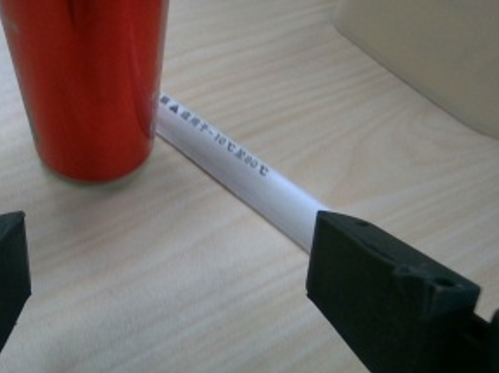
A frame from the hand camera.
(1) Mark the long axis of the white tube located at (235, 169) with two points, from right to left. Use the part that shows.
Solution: (323, 236) and (152, 107)
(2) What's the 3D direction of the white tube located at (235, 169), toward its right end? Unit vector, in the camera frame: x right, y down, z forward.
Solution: (0.77, 0.61, -0.17)
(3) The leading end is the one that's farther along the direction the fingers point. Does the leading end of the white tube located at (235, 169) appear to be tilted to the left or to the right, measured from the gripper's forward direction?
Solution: Left
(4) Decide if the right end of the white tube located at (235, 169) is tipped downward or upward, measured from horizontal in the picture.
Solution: Down
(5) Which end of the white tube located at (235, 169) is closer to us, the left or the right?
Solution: Right
